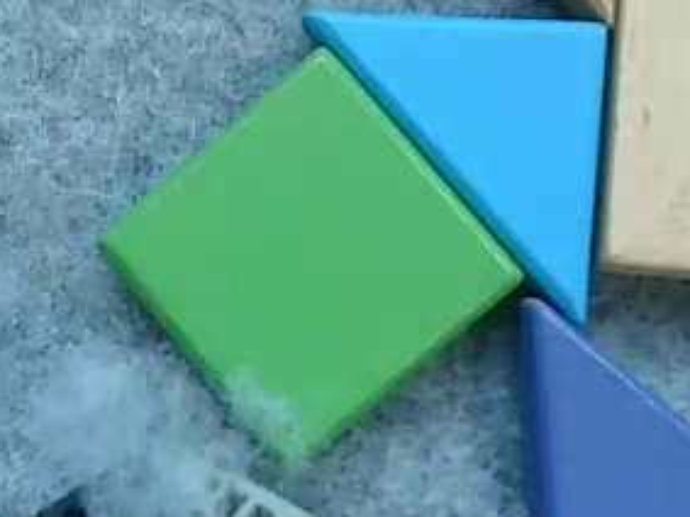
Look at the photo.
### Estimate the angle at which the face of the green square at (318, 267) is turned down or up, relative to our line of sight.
up by 8°

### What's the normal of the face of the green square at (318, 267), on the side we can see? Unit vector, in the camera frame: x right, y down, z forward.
(0.03, -0.14, -0.99)

